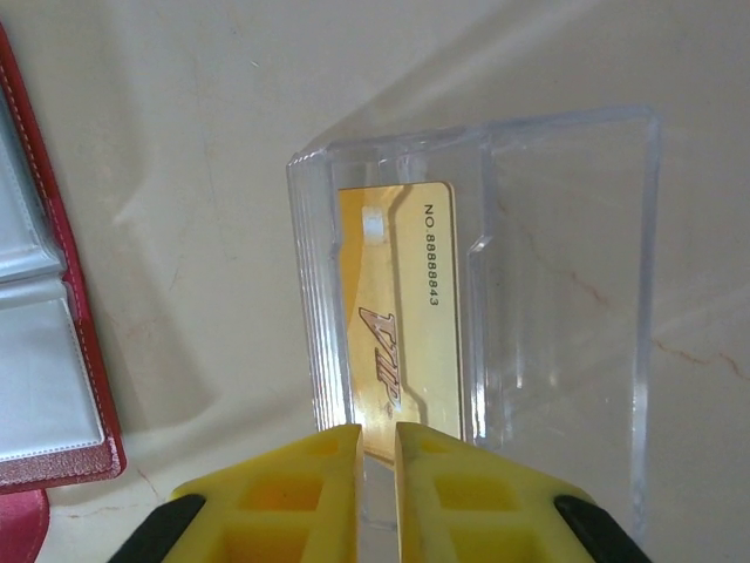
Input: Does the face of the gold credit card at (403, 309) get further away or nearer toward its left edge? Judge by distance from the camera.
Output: further away
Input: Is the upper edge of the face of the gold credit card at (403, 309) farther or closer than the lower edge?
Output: closer
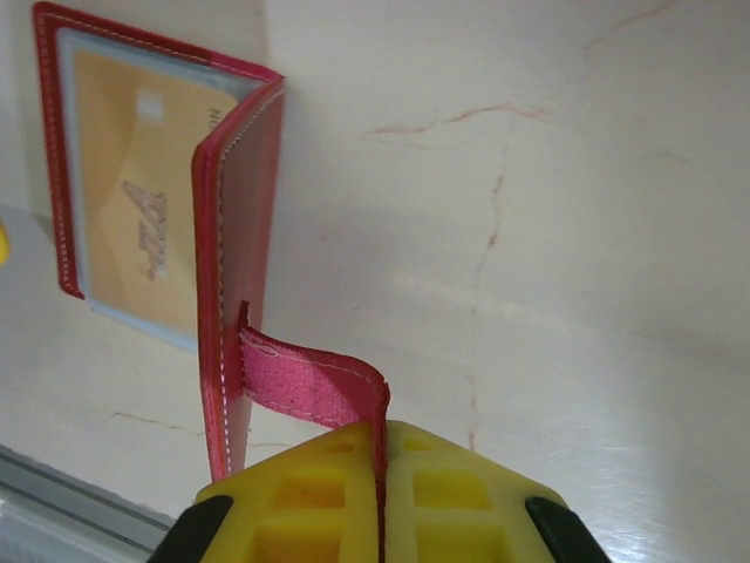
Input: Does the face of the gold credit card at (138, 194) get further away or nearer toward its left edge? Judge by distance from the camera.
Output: further away
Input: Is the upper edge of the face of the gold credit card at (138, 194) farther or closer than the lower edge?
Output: closer
